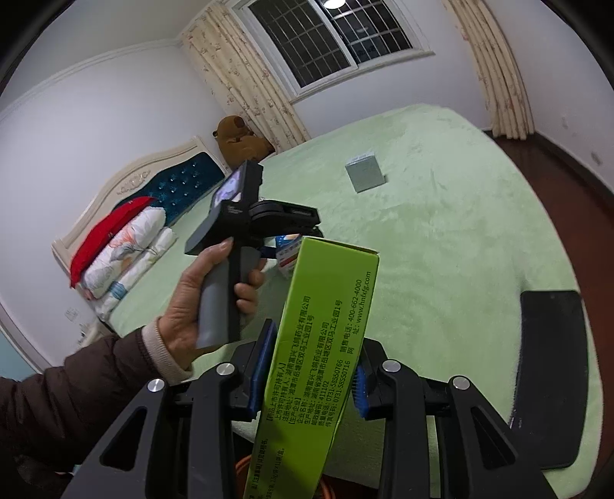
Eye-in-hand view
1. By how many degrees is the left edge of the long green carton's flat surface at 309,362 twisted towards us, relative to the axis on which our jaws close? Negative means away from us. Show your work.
Normal (right, down, forward): [0.07, -0.24, -0.97]
Line between the fingertips: [1.00, 0.00, -0.01]
Result: 4
